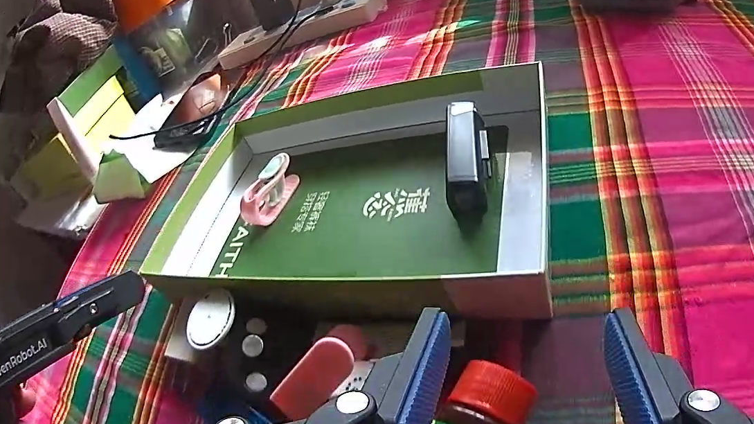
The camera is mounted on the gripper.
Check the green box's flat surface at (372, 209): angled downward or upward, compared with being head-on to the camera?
Up.
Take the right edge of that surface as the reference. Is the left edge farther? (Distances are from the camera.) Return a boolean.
True
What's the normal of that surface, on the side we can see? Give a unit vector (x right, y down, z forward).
(-0.38, -0.65, -0.65)
